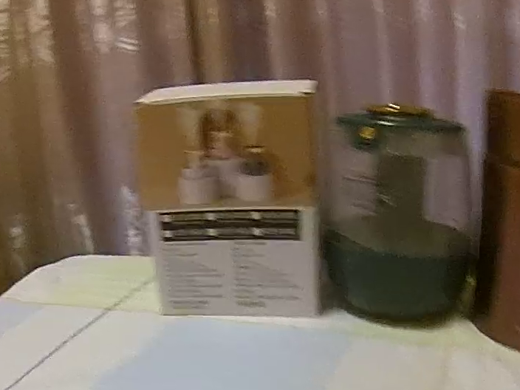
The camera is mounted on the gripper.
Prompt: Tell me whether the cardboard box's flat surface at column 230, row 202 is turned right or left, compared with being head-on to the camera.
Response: Left.

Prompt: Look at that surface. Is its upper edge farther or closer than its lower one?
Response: Closer.

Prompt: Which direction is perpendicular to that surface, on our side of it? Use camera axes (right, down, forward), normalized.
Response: [-0.13, 0.21, -0.97]

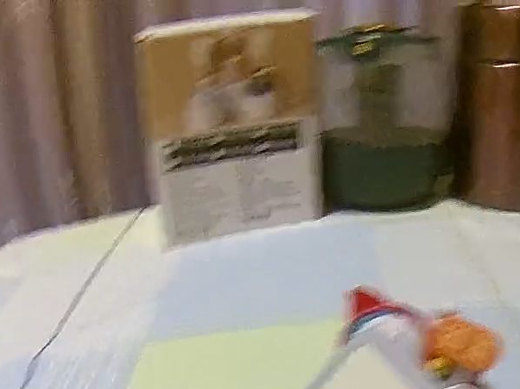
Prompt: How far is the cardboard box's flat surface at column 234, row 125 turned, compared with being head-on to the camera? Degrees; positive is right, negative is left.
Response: 8

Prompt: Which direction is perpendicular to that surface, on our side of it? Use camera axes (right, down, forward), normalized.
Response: [0.18, 0.23, -0.96]

